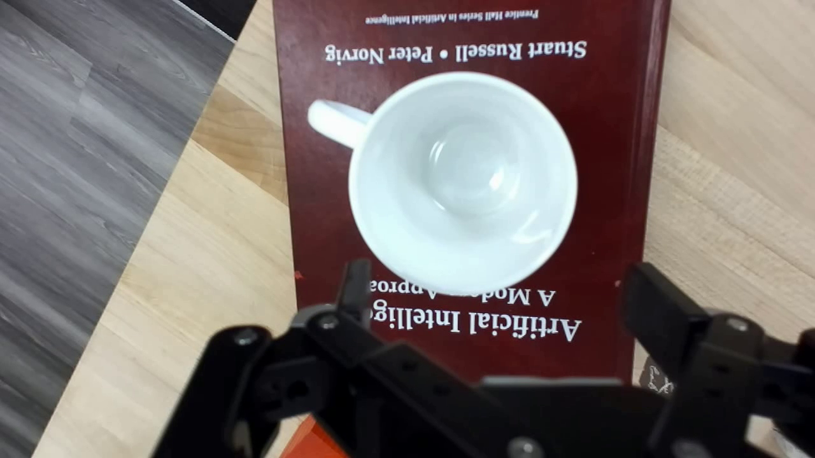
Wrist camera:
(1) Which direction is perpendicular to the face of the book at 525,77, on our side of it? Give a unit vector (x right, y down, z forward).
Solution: (-0.17, 0.21, -0.96)
